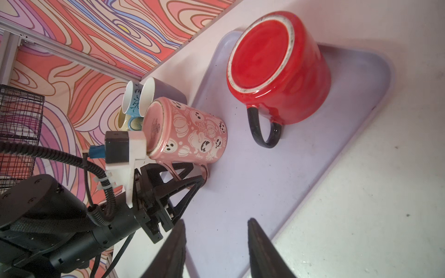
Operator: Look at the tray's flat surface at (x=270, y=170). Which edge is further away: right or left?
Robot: left
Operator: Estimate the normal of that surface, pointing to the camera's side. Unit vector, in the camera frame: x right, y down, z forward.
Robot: [-0.67, -0.15, -0.72]
